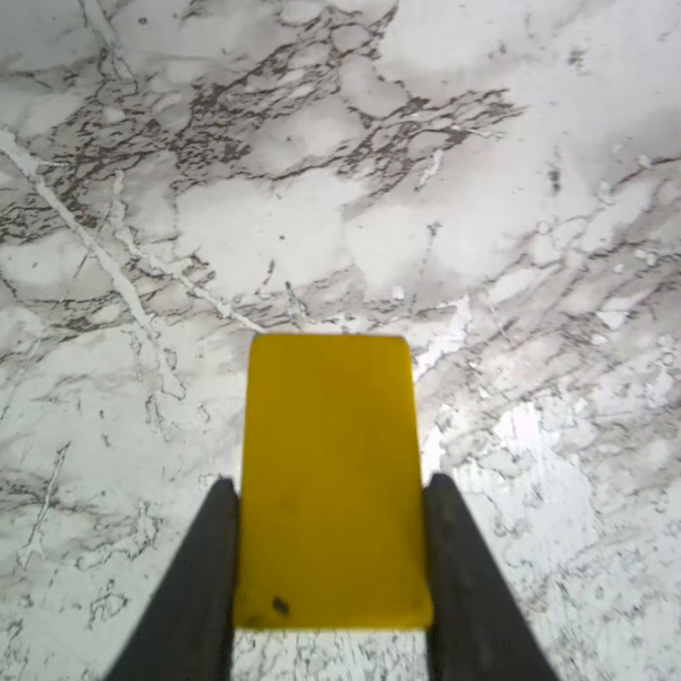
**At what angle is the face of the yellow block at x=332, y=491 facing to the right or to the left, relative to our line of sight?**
To the right by 1°

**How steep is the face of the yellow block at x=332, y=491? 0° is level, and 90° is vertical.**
46°

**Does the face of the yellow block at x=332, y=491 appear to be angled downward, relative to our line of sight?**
No

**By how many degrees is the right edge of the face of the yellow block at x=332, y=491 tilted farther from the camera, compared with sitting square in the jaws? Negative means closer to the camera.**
-1

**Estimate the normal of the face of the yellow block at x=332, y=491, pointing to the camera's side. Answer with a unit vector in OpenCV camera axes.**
(0.02, -0.39, -0.92)

